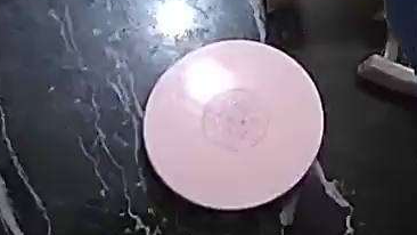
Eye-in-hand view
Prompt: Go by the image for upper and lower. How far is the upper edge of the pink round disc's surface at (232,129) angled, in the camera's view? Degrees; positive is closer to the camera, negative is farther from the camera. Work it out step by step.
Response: Normal (right, down, forward): [0.07, -0.14, -0.99]
Result: -7

